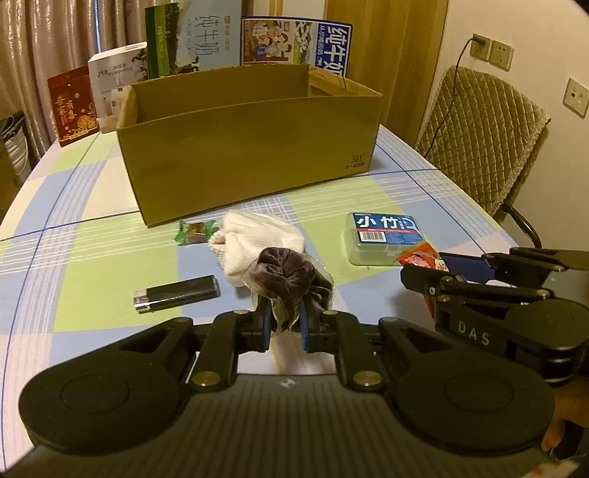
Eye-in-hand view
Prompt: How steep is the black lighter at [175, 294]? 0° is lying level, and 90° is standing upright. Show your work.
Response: Ends: right [218, 284]; left [133, 304]
Axis, left to right (right, down, forward): x=0.91, y=-0.22, z=0.35
Up: x=0.08, y=-0.70, z=-0.71
Result: 1°

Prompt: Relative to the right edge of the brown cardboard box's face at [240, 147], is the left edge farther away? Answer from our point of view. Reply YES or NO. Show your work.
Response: Normal (right, down, forward): x=0.46, y=0.68, z=-0.58
Result: NO

